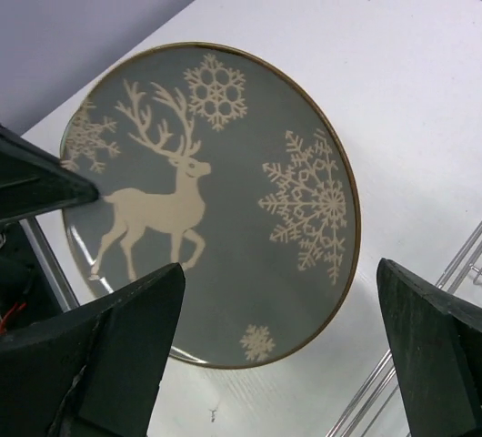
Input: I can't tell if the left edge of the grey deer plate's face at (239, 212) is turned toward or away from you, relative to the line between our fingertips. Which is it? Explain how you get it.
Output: Normal (right, down, forward): [-0.61, 0.13, -0.78]
Line between the fingertips: [0.99, -0.01, -0.15]
Result: Away
